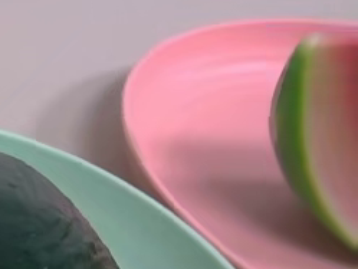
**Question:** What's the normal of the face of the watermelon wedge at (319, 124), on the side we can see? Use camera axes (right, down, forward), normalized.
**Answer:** [0.27, -0.04, -0.96]

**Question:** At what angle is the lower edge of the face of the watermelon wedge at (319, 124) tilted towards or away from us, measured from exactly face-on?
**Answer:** 2 degrees towards

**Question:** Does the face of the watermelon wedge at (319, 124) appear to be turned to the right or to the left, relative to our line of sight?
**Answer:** Right

